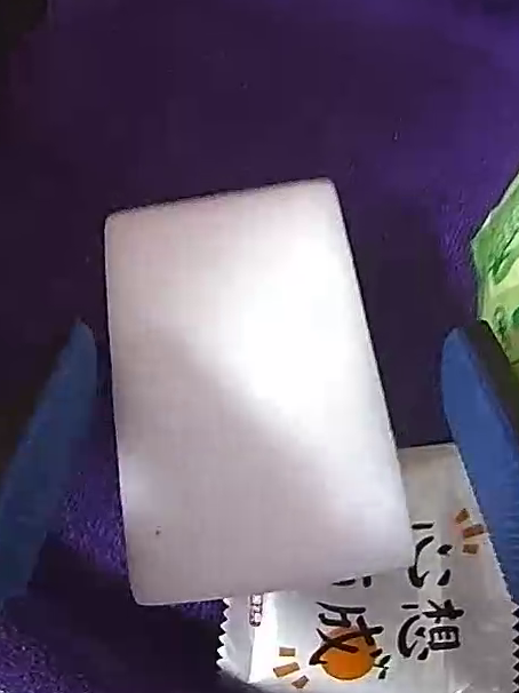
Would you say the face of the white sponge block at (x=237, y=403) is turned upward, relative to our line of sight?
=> yes
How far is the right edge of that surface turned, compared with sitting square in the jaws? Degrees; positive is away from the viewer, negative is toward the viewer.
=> -6
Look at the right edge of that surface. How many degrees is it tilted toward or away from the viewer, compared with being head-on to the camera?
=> 8° toward the viewer
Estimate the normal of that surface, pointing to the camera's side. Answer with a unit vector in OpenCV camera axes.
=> [-0.11, -0.28, -0.96]
